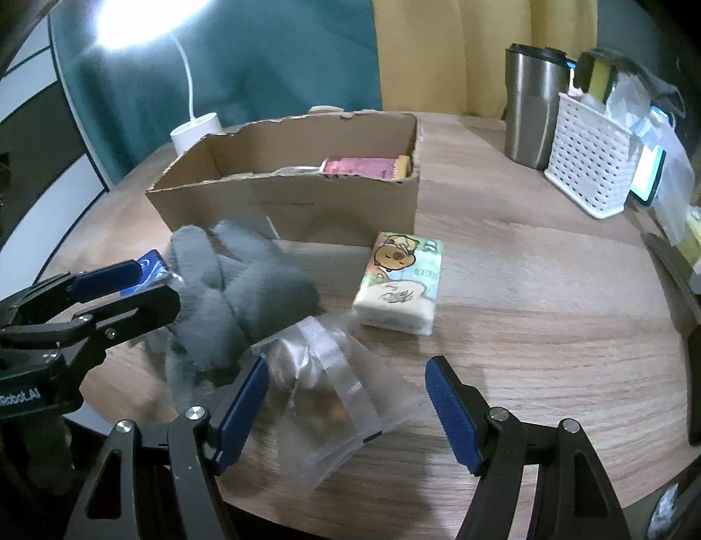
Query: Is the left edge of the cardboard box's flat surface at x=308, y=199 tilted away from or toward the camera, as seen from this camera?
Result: away
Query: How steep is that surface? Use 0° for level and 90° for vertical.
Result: 86 deg
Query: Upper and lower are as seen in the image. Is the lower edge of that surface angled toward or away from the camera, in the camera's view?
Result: away
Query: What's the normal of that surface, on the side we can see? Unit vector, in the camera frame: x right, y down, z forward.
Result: [-0.23, 0.80, -0.56]
